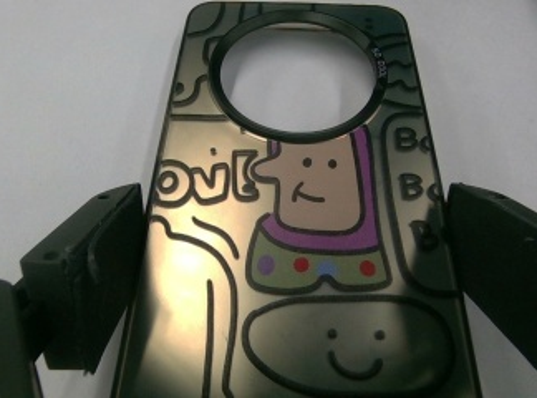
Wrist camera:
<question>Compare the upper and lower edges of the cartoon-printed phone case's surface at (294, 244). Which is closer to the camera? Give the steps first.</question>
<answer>Normal (right, down, forward): x=0.01, y=-0.44, z=-0.90
Result: lower</answer>
